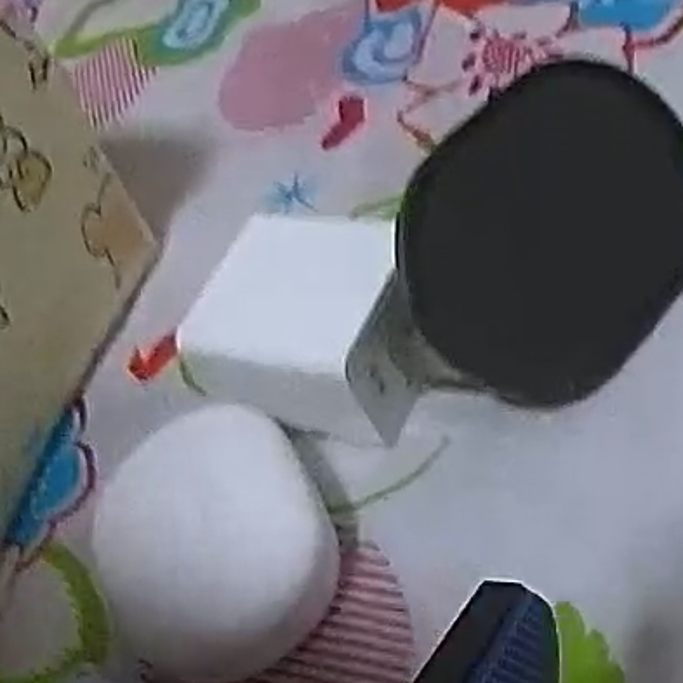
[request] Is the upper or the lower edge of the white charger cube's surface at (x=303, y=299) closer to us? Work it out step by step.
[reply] Normal (right, down, forward): x=-0.41, y=-0.63, z=-0.66
Result: lower
